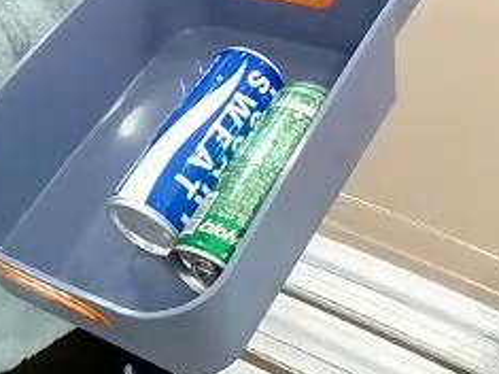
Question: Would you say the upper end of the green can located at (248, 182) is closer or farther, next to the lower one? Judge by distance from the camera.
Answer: farther

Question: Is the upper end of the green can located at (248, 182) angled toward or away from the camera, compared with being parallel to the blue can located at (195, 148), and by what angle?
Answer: away from the camera by 6 degrees

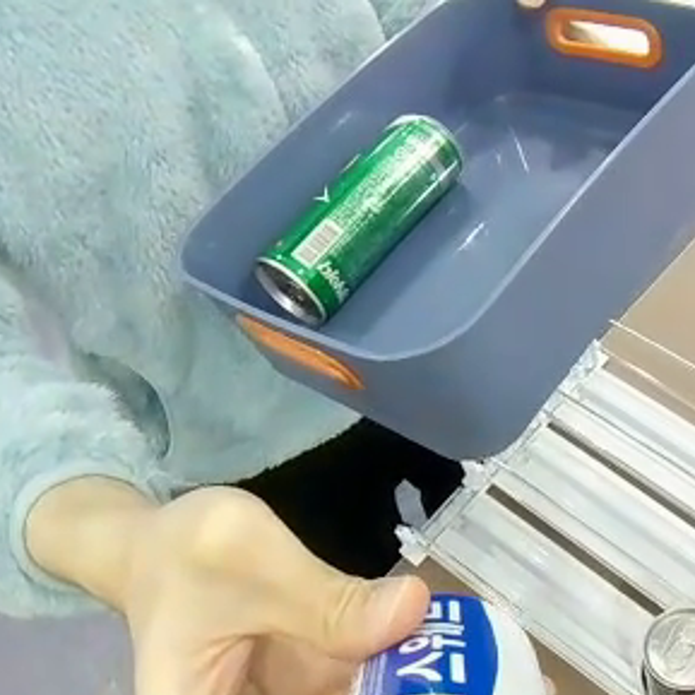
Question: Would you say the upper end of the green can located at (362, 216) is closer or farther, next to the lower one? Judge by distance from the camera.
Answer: farther

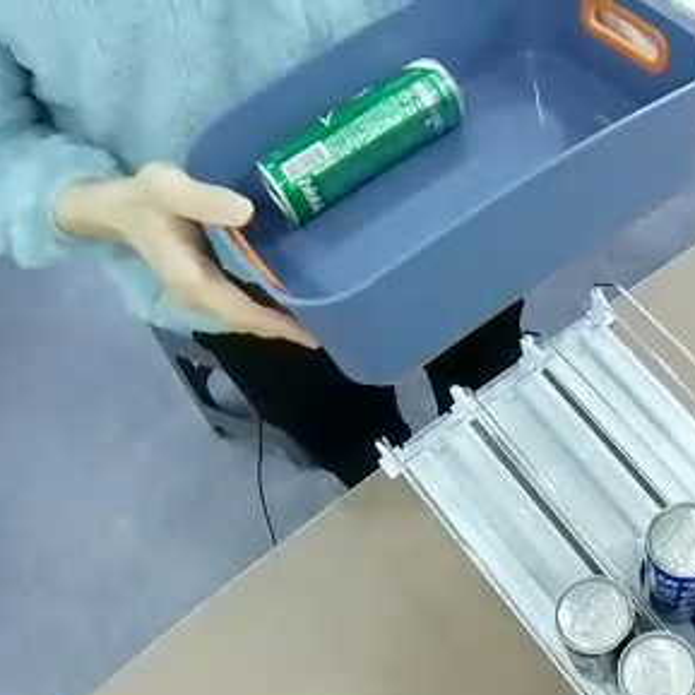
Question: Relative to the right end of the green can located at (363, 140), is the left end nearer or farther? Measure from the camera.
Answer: nearer

